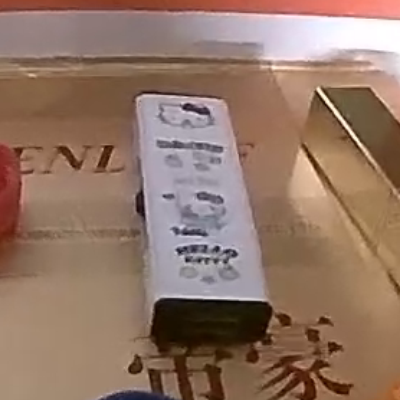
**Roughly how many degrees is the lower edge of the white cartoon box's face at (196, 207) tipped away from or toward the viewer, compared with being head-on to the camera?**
toward the viewer by 50 deg

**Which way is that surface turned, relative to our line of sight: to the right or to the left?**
to the right

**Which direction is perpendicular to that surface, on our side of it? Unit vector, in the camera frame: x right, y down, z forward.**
(0.16, -0.77, -0.62)

